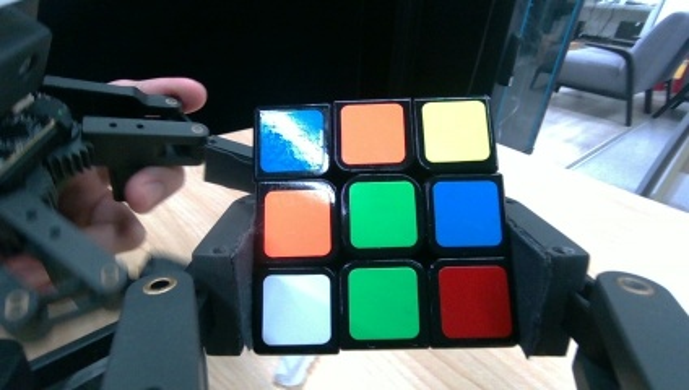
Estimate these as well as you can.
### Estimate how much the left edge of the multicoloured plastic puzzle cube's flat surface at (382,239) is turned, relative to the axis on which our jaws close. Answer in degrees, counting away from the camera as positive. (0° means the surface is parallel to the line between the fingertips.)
2

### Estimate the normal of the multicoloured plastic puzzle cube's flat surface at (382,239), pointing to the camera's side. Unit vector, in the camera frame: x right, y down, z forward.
x=-0.02, y=-0.15, z=-0.99

